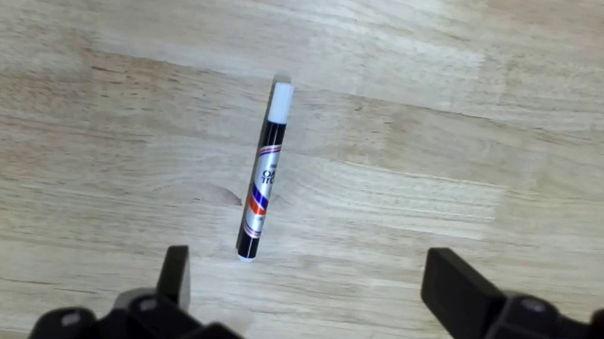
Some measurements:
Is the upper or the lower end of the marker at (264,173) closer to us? upper
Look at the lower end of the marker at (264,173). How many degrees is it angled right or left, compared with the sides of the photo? 13 degrees left
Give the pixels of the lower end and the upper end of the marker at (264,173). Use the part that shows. (243,260) and (285,82)
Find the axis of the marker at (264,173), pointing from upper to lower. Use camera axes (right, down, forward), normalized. x=-0.24, y=0.94, z=0.23
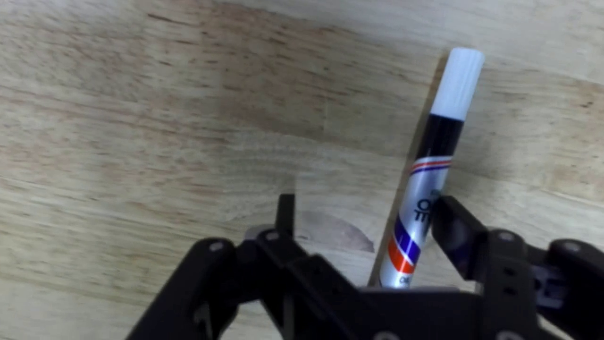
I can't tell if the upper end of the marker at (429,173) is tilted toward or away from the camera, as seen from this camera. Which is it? toward
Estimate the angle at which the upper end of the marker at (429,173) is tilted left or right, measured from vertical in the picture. 18 degrees right
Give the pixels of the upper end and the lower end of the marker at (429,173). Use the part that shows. (469,49) and (391,289)
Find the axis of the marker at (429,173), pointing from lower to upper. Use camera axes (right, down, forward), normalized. x=0.22, y=-0.95, z=-0.23
